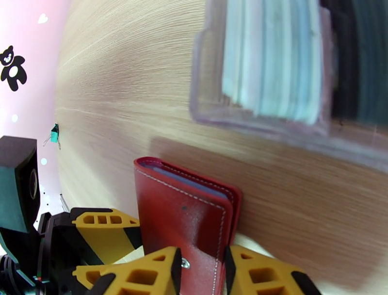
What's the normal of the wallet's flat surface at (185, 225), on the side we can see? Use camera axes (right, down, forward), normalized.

x=-0.66, y=0.17, z=-0.73

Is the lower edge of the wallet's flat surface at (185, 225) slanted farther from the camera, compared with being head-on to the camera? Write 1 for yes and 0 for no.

1

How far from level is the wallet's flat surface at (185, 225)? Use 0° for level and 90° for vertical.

2 degrees

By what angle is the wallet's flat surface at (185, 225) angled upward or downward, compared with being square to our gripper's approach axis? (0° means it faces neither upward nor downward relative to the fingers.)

14 degrees up

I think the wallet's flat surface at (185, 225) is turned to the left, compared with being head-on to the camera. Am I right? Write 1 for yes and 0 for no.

1

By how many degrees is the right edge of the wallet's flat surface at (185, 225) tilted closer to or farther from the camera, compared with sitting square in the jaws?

40 degrees closer

